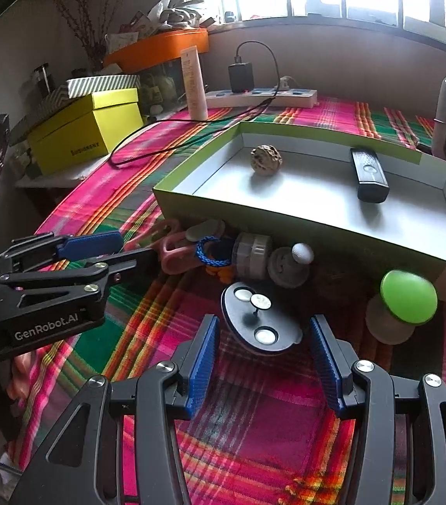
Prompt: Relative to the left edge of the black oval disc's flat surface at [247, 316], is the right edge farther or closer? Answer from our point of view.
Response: Farther.

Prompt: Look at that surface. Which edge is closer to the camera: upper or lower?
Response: Lower.

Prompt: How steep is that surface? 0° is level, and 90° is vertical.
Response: 23°.

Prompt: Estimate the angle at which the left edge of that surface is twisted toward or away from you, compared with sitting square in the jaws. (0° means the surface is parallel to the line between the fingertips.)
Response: Toward by 14°.

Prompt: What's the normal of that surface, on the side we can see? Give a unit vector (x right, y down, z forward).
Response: x=0.15, y=-0.79, z=-0.60

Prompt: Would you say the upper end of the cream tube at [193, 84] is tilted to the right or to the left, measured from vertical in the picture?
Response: Left.

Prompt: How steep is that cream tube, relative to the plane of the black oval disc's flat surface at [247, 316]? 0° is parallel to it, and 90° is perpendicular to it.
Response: 70°.

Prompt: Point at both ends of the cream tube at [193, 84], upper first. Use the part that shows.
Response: [188, 47] and [199, 122]

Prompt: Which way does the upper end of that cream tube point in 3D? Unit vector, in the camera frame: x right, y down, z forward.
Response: x=-0.18, y=-0.70, z=-0.69

